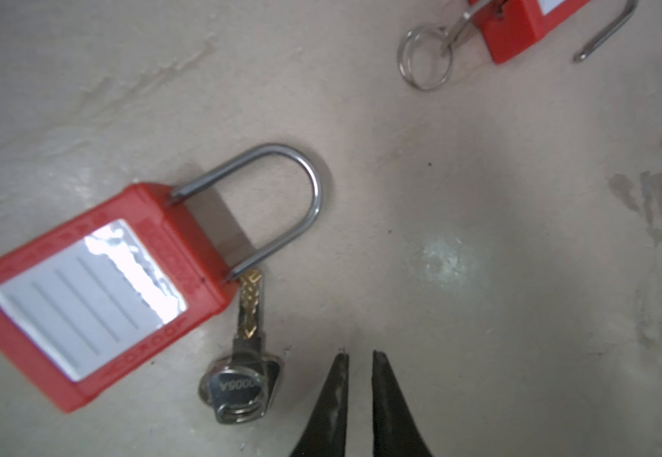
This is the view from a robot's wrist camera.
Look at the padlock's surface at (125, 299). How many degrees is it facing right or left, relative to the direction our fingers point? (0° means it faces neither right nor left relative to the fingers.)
18° right
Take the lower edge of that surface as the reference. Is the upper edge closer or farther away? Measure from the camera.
Closer
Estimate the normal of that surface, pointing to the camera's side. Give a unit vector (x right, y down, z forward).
x=0.19, y=0.10, z=-0.98
